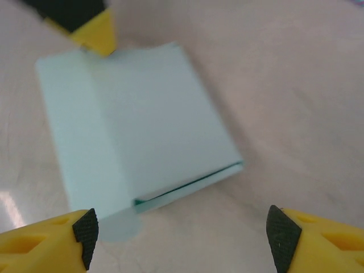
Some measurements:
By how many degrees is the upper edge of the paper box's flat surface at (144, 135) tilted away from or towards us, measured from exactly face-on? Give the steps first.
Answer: Normal (right, down, forward): (0.28, -0.46, -0.85)
Result: Away by 28°.
